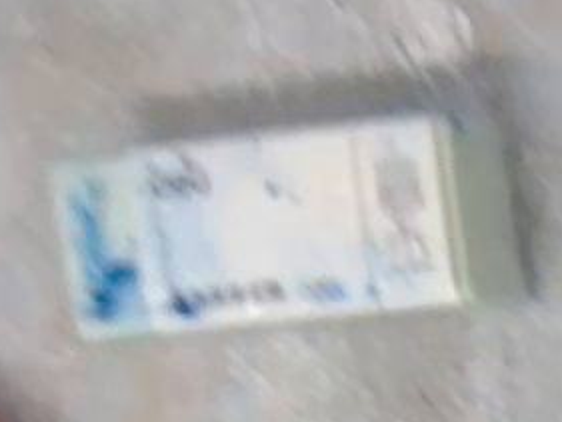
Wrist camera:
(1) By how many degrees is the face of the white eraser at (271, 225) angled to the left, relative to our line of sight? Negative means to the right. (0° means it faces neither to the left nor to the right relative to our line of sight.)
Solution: 37
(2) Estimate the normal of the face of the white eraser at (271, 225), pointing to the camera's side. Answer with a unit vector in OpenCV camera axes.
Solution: x=-0.60, y=-0.03, z=-0.80
